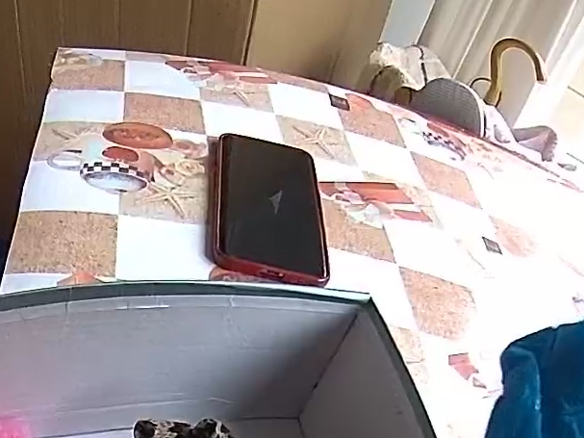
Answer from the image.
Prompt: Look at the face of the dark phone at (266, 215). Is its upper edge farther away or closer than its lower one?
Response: farther away

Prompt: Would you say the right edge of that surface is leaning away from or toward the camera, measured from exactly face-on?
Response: away

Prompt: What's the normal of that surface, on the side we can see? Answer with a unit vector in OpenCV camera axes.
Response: (0.30, -0.75, -0.59)

